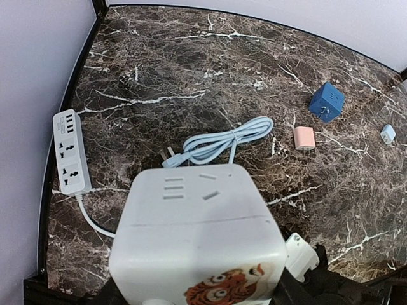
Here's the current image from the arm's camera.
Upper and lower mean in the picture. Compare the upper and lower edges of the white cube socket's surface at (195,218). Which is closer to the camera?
The lower edge
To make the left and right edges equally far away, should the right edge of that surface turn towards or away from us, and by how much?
Turn it away from us by 3°
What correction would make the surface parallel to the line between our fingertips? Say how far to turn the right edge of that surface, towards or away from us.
Turn it away from us by 1°
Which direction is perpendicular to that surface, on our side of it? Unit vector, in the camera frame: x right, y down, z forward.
(-0.02, -0.90, -0.43)
